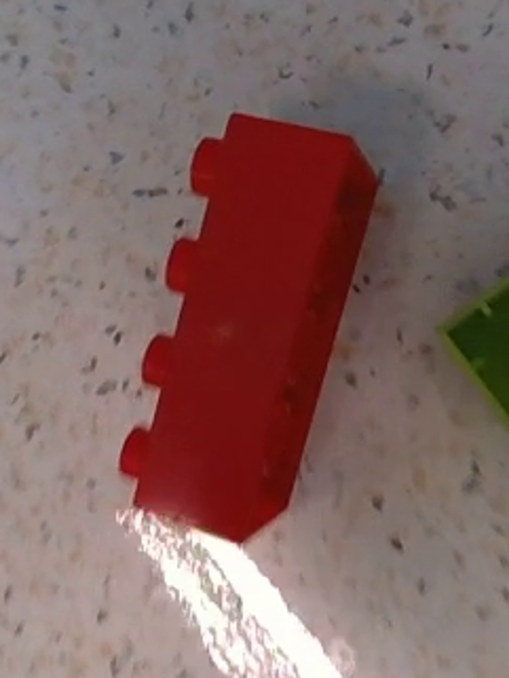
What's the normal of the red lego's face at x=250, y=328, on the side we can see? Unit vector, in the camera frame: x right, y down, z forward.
x=-0.29, y=-0.02, z=-0.96
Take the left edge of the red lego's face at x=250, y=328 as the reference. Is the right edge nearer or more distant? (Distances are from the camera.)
Nearer.
